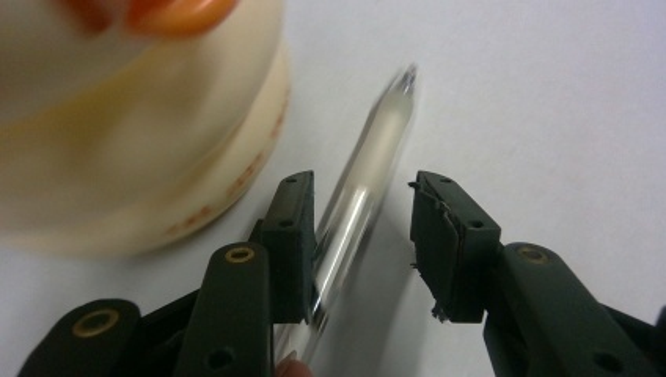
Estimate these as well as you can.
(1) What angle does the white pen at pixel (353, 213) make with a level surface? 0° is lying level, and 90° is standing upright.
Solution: 1 degree
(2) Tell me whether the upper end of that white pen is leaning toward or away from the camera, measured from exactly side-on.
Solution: away
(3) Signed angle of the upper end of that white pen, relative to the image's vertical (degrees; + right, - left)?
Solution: 20
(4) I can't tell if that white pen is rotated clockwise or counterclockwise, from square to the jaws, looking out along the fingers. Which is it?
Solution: clockwise
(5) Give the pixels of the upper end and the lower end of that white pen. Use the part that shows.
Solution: (406, 64) and (296, 368)
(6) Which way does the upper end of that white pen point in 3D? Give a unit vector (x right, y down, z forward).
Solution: (0.35, -0.89, 0.29)
